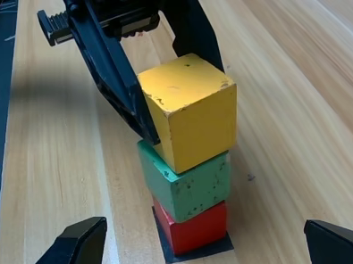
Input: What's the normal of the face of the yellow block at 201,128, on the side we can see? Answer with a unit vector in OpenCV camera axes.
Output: (0.45, 0.41, -0.79)
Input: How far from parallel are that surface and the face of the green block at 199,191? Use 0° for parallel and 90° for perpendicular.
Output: 4 degrees
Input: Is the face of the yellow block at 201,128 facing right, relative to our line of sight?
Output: yes
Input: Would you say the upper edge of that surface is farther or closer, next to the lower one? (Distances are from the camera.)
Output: closer
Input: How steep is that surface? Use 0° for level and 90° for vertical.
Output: 82 degrees
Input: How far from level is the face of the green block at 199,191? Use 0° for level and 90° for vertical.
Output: 86 degrees
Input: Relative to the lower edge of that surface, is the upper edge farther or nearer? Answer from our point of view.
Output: nearer
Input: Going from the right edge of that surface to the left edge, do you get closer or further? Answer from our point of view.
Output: closer
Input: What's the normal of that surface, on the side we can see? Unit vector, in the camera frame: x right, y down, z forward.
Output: (0.48, 0.46, -0.75)
